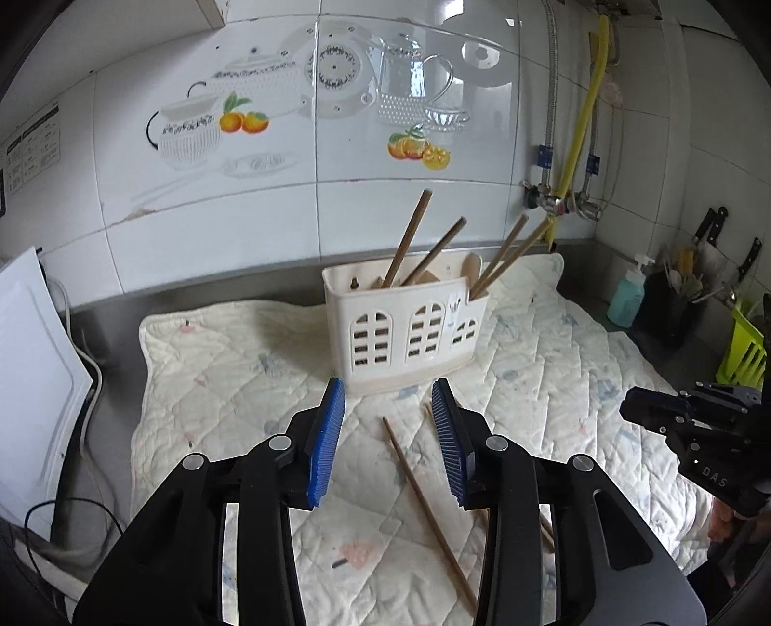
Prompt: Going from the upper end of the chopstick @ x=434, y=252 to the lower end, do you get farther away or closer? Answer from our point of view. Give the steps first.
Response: Ends: lower x=403, y=287; upper x=465, y=218
Axis, upper to lower (right, down, forward): [-0.56, 0.62, 0.55]
Result: Farther away

